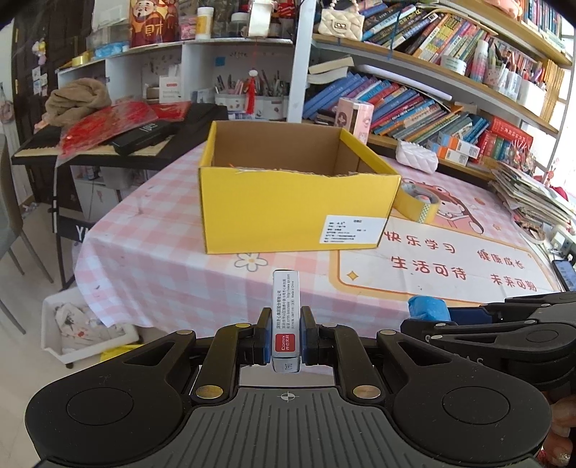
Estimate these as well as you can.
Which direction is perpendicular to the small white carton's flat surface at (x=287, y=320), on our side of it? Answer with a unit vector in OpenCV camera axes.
x=0.00, y=-0.72, z=-0.70
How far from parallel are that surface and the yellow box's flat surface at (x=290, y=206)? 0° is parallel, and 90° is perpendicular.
85 degrees
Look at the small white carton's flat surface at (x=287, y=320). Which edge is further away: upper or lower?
the upper edge
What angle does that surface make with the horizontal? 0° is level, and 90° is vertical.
10 degrees
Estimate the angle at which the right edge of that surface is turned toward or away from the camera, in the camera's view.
toward the camera by 1 degree
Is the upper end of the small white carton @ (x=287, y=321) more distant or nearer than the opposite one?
more distant
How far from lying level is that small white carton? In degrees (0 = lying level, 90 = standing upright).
8 degrees
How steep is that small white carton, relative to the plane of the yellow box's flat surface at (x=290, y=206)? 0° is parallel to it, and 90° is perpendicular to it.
76 degrees
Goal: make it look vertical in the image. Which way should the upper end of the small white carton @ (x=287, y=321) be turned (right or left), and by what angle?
turn it left by 2 degrees
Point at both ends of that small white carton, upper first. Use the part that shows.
(x=289, y=269) and (x=285, y=373)
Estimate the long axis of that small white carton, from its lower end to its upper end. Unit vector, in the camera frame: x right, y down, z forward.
x=0.03, y=-0.70, z=0.71
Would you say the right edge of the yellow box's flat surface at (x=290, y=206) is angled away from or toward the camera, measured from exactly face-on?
away from the camera
